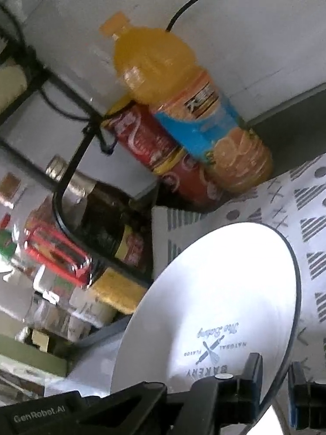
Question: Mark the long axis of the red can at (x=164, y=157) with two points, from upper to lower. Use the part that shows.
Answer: (x=117, y=108) and (x=212, y=206)

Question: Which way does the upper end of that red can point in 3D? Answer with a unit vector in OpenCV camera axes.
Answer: x=-0.70, y=-0.63, z=-0.33

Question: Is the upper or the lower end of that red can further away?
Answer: lower

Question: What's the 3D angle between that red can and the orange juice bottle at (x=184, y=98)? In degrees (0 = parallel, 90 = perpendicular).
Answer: 4°

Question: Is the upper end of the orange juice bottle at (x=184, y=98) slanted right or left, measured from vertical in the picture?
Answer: left

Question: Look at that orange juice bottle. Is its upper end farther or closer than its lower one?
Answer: closer

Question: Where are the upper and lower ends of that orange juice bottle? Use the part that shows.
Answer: (x=112, y=15) and (x=255, y=187)

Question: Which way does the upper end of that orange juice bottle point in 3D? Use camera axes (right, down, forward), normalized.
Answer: x=-0.68, y=-0.62, z=-0.39

